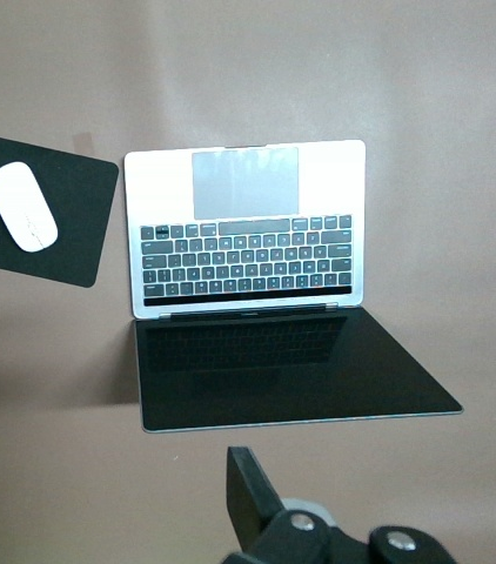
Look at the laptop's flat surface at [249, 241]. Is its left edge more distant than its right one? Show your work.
Normal (right, down, forward): x=0.27, y=0.14, z=-0.95
Result: No.
